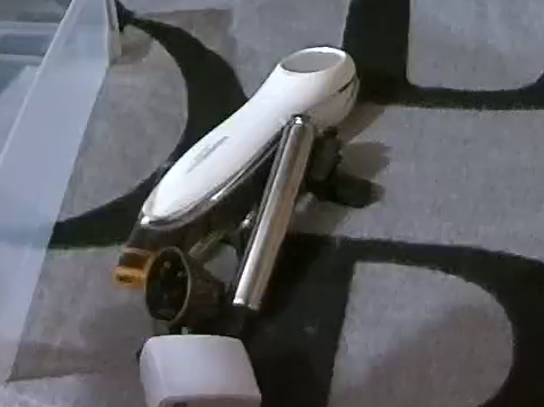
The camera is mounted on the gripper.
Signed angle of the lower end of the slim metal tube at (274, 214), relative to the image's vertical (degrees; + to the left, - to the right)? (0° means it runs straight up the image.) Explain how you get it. Ends: lower (242, 310); upper (305, 116)
Result: 18
